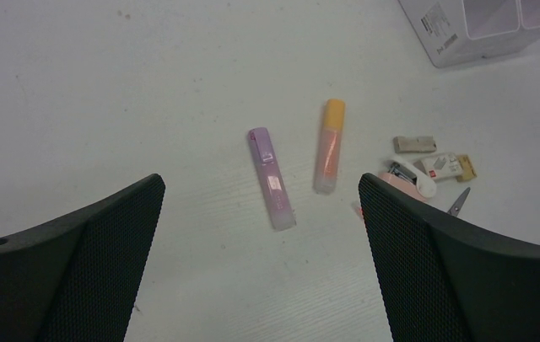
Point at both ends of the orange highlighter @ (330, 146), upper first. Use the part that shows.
(336, 99) and (323, 192)
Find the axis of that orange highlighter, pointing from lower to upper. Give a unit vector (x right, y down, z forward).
x=0.19, y=-0.95, z=0.24
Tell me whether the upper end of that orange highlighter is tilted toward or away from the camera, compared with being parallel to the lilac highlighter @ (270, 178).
away from the camera
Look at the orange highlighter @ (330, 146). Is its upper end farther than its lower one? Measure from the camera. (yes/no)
yes
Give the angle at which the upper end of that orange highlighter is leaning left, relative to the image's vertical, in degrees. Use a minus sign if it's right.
-8
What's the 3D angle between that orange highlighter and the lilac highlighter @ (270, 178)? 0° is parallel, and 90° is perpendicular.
27 degrees
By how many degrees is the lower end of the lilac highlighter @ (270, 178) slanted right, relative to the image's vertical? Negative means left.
16
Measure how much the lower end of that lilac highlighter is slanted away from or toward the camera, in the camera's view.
7 degrees toward the camera
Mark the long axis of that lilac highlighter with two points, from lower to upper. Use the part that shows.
(285, 229) and (256, 128)
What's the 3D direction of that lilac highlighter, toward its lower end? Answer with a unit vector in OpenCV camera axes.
x=0.27, y=0.95, z=-0.14
